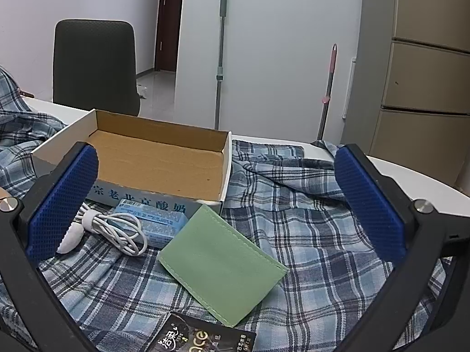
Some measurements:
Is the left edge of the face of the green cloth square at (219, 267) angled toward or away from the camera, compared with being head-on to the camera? away from the camera
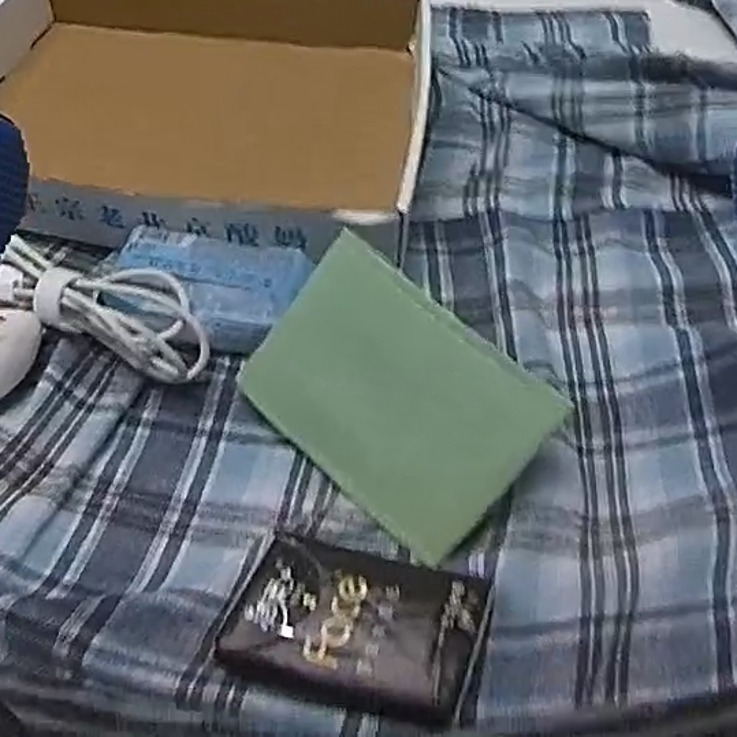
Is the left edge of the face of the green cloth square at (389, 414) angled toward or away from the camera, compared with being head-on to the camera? away from the camera
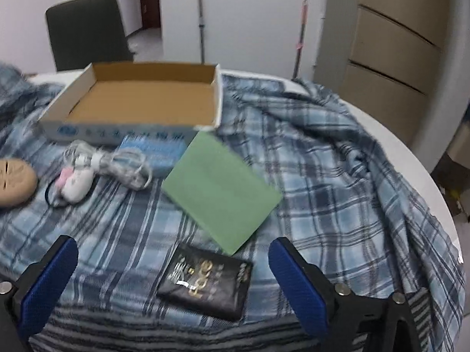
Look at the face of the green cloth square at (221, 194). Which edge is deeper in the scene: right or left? the left edge
